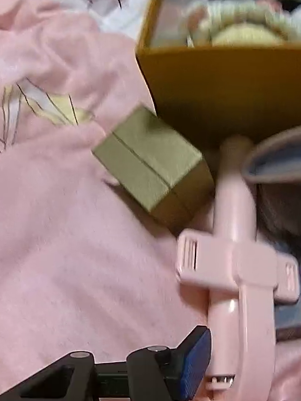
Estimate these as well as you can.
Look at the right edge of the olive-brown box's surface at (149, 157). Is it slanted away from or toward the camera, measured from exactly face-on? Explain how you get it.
Normal (right, down, forward): x=-0.30, y=-0.32, z=-0.90
Result: Toward
